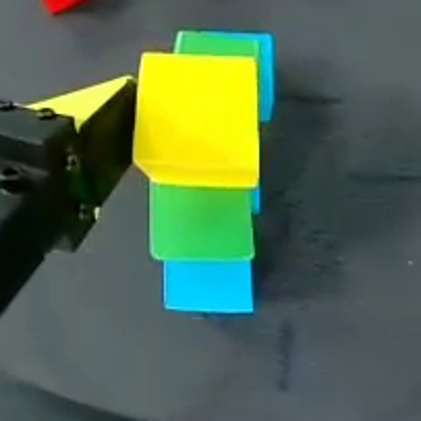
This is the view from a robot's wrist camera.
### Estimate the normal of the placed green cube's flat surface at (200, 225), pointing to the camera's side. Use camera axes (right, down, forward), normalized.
x=-0.10, y=-0.08, z=-0.99

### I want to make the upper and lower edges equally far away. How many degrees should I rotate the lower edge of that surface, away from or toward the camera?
turn it 3 degrees away from the camera

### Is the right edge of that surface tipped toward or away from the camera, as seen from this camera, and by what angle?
7 degrees toward the camera

